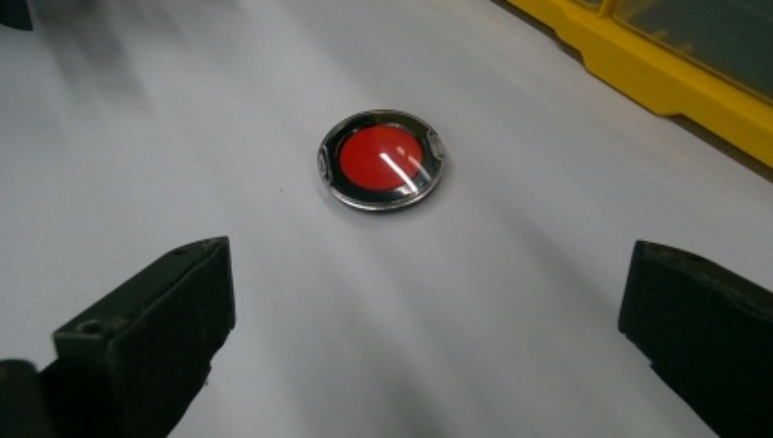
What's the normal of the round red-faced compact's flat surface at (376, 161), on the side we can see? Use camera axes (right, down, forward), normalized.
x=-0.02, y=-0.50, z=-0.87
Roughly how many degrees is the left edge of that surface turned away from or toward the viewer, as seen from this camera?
3° away
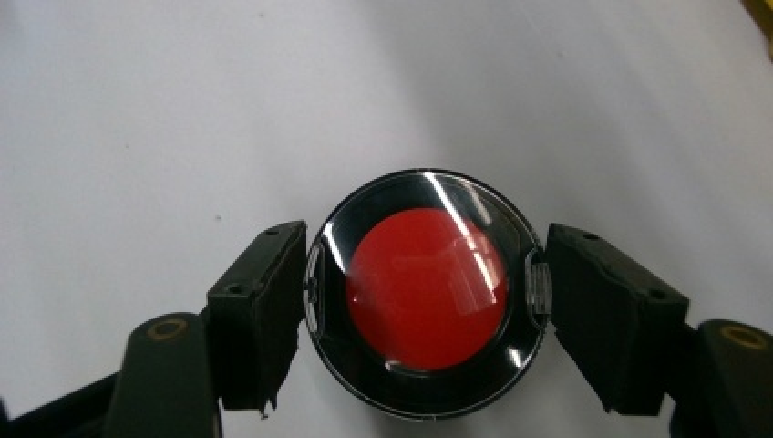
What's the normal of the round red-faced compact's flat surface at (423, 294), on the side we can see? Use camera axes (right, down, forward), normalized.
x=-0.03, y=-0.16, z=-0.99
